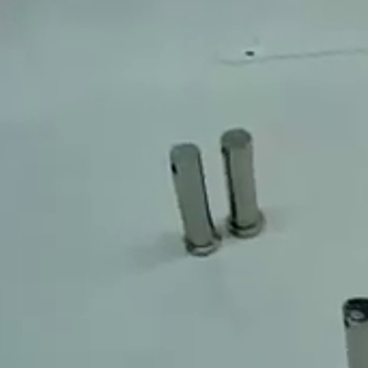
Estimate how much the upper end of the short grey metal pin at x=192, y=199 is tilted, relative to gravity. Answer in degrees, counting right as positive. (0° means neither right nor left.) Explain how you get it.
Ends: upper x=184, y=143; lower x=205, y=255
Axis, lower to upper (right, down, forward): (-0.14, -0.79, -0.59)
Up: (-0.16, -0.78, -0.61)
Result: 1
